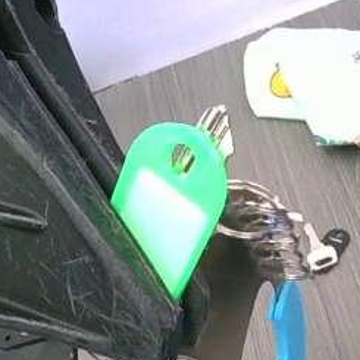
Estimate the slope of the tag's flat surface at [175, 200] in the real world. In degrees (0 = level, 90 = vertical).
46°
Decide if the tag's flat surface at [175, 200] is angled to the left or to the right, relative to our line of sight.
left
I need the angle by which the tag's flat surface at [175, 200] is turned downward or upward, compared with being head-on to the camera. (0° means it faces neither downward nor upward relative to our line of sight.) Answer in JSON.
{"direction": "down", "degrees": 8}
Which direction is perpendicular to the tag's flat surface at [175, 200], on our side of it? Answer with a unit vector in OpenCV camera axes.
(-0.52, 0.08, -0.85)
